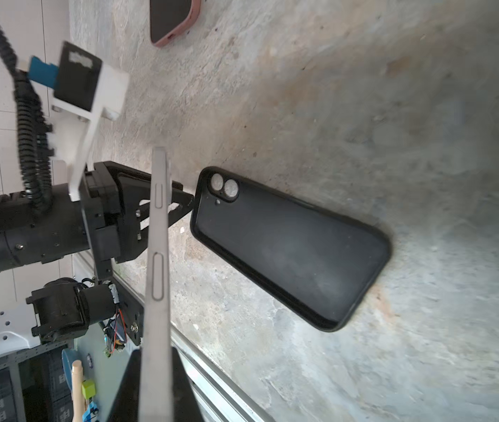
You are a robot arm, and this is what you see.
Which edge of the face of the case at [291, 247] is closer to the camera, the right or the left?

the right edge

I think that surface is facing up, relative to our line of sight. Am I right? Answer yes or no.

no

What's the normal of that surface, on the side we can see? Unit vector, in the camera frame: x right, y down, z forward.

(-0.55, 0.09, -0.83)

